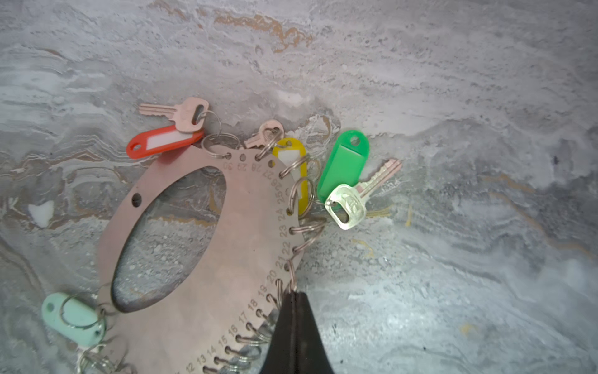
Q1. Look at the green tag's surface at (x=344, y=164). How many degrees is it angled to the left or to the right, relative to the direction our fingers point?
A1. 7 degrees to the left

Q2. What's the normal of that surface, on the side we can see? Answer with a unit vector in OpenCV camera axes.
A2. (-0.09, 0.00, -1.00)

